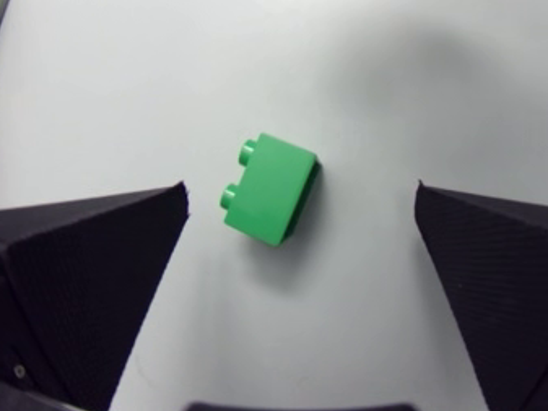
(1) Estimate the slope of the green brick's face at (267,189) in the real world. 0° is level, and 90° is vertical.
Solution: 1°
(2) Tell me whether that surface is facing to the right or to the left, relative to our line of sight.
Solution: left
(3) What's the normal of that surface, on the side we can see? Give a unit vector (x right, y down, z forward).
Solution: x=-0.16, y=0.02, z=-0.99
